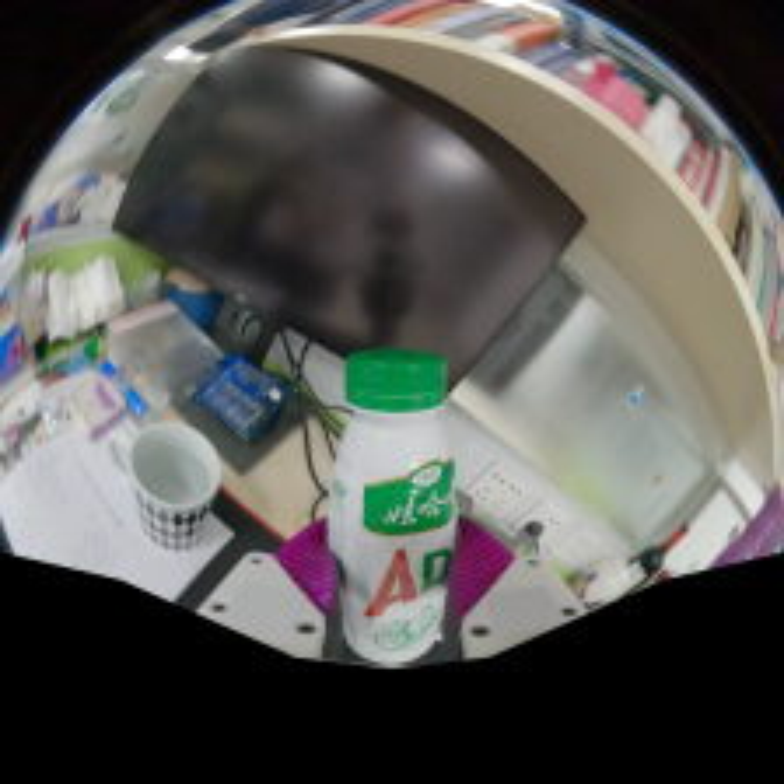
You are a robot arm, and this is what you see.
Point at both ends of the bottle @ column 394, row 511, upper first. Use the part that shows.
column 399, row 352 and column 388, row 662
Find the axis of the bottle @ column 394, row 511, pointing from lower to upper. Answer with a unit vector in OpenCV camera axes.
[0.03, -1.00, -0.06]
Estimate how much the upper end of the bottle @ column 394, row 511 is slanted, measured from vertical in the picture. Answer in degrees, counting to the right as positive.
2
